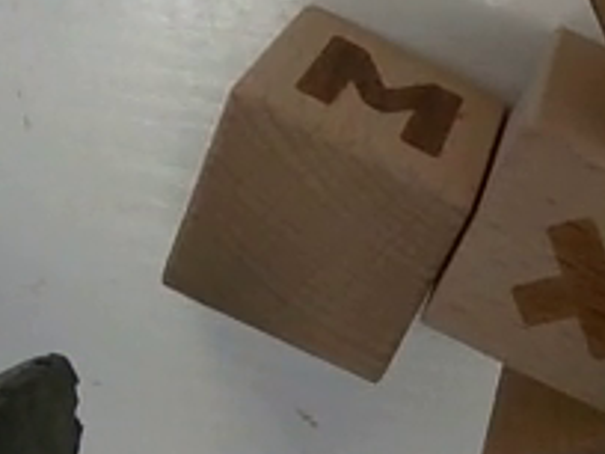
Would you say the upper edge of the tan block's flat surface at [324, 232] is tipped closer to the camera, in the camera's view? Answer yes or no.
yes

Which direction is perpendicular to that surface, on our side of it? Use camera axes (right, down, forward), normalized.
[-0.27, 0.45, -0.85]

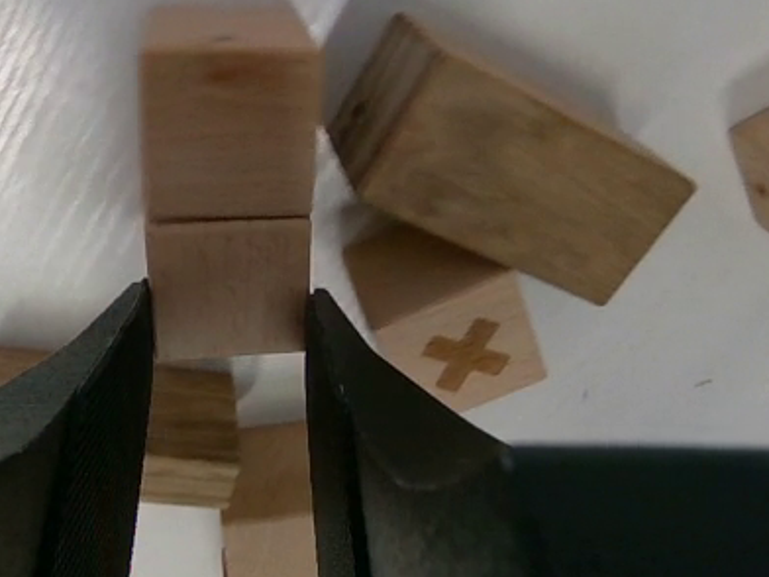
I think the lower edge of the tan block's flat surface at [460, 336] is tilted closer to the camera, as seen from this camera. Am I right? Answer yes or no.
no

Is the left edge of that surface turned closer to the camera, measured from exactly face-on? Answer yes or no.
yes

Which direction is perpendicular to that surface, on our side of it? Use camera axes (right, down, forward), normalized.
[0.22, 0.54, -0.81]

